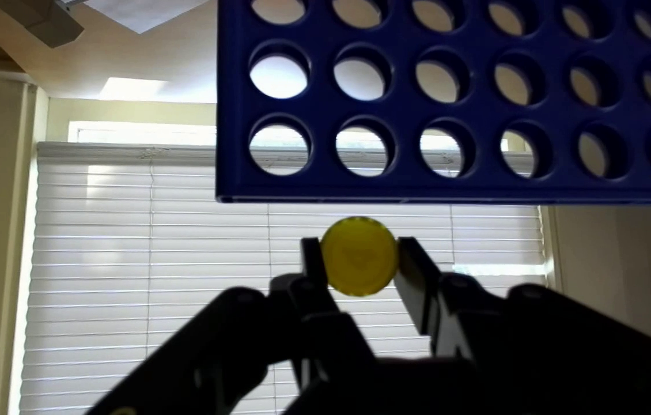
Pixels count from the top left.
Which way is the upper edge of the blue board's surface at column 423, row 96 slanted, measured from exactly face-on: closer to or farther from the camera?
Farther from the camera

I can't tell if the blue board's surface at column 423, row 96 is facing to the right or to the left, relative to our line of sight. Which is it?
To the right

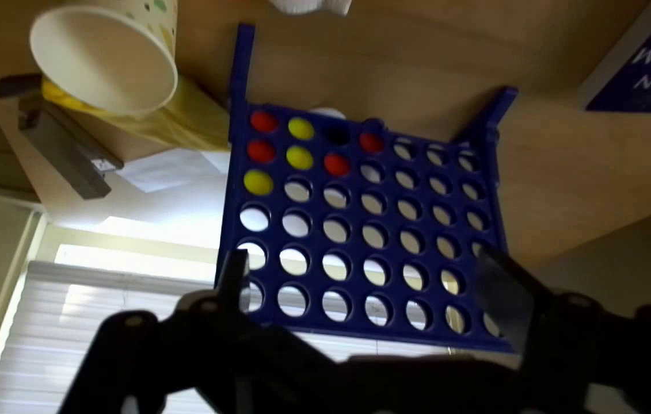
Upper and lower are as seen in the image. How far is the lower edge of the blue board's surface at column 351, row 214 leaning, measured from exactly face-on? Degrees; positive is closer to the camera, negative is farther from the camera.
26

